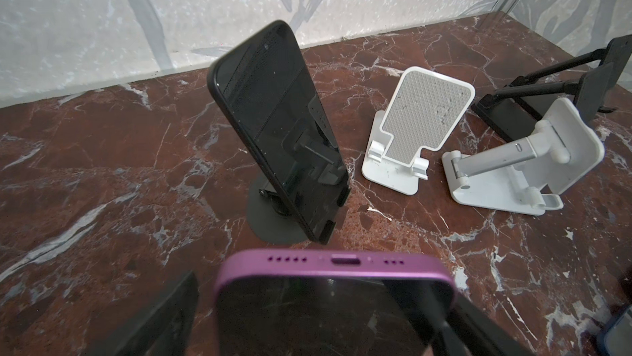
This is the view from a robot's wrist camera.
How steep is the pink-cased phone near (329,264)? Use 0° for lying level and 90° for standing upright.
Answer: 0 degrees
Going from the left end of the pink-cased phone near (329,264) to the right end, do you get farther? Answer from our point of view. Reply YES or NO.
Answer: YES
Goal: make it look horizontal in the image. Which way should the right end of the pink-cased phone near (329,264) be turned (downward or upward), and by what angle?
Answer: turn it up by 2 degrees
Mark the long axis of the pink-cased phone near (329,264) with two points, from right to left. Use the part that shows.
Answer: (451,268) and (218,261)
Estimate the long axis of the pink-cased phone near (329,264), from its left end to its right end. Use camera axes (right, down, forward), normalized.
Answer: [0.99, 0.06, 0.12]
